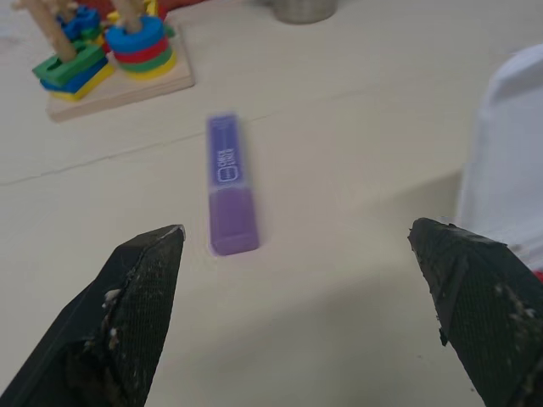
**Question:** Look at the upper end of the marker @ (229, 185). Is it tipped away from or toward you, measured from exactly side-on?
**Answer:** away from me

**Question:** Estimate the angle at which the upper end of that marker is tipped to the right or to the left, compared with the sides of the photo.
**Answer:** 7° to the left

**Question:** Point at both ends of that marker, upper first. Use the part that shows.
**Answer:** (221, 114) and (237, 253)

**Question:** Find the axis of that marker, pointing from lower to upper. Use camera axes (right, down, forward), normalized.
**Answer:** x=-0.16, y=-0.76, z=0.63

